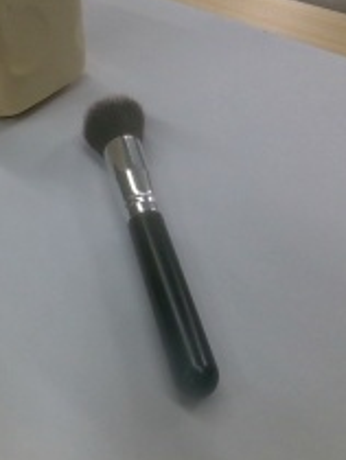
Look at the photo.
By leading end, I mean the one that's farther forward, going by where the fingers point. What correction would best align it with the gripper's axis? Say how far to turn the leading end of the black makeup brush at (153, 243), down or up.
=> turn it down by 31 degrees
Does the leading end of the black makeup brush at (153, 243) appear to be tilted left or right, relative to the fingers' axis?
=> left
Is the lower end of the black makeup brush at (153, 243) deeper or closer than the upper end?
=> closer
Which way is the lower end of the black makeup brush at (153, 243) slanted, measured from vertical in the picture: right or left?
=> right
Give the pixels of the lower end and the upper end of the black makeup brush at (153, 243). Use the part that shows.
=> (204, 395) and (104, 100)
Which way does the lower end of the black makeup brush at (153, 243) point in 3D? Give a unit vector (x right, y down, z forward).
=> x=0.29, y=0.77, z=-0.57
